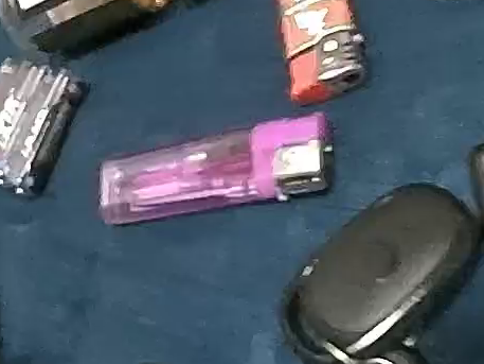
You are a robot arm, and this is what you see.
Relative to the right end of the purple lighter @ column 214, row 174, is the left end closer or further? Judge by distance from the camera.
further
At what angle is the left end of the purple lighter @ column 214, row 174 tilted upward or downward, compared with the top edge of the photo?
down by 10 deg
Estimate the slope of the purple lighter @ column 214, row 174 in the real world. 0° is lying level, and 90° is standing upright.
4 deg
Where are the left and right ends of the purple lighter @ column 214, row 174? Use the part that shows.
column 97, row 196 and column 333, row 153
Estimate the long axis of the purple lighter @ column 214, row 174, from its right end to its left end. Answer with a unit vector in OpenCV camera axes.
x=-0.87, y=0.14, z=0.47
